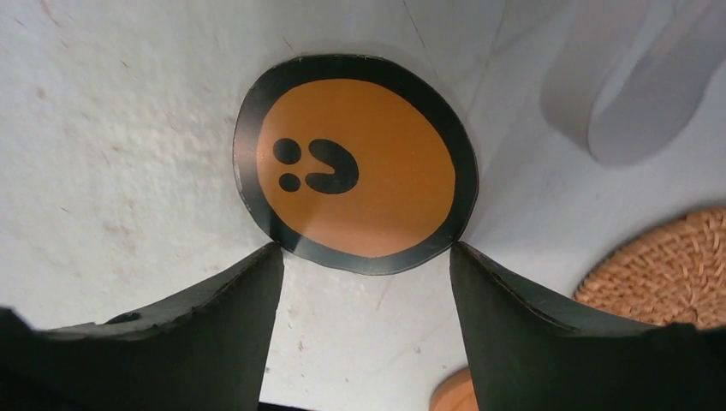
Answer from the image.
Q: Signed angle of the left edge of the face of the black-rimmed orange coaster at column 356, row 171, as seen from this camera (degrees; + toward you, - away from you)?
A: -3
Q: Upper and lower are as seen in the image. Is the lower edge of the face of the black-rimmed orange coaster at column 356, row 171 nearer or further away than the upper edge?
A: further away
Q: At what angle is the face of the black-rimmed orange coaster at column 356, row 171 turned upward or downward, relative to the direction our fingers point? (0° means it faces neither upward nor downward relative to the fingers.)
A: up by 18°
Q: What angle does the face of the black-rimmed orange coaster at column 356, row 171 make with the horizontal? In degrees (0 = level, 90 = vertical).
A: 1°
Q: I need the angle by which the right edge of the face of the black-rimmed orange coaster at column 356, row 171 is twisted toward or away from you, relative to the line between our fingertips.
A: toward by 1°
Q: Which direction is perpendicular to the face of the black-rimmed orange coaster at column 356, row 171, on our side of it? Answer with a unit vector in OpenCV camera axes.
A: [-0.03, 0.54, -0.84]
